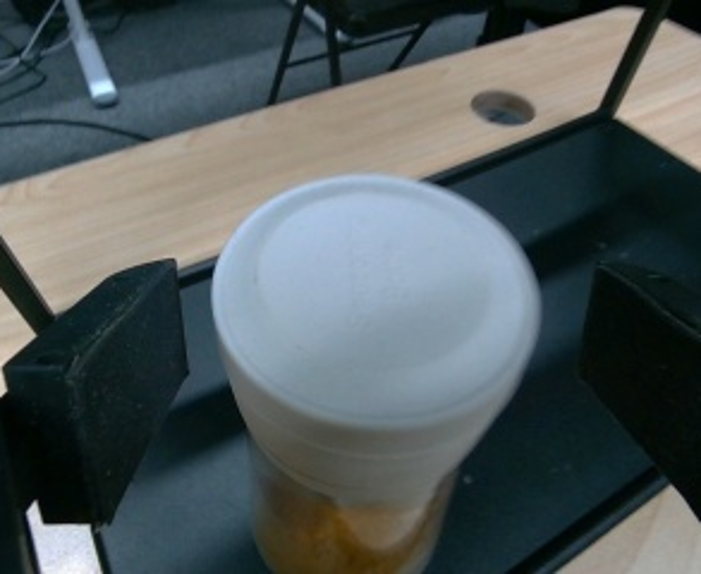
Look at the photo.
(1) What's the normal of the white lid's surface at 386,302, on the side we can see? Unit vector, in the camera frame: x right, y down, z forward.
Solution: [0.06, -0.65, -0.76]
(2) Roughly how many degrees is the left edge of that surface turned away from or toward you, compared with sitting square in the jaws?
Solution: 3 deg toward me
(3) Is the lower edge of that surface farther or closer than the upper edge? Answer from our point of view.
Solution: closer
